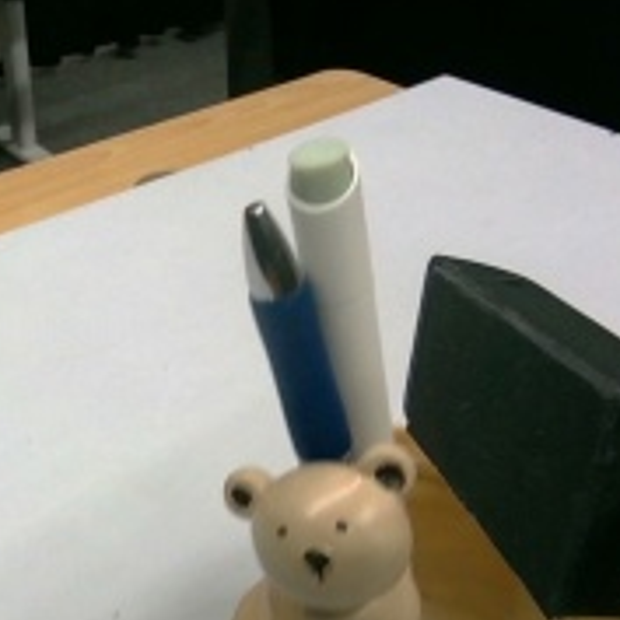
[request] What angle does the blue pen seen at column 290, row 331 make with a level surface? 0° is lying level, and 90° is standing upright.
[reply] 68 deg.
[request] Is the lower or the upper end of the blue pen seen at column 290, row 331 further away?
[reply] The lower end.
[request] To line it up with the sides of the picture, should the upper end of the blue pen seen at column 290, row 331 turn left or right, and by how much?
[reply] Turn it 17 deg right.
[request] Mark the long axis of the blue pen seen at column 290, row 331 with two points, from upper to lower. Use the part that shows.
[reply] column 250, row 204 and column 330, row 460
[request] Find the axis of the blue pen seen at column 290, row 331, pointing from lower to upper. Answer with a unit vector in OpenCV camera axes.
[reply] (-0.24, -0.83, -0.51)
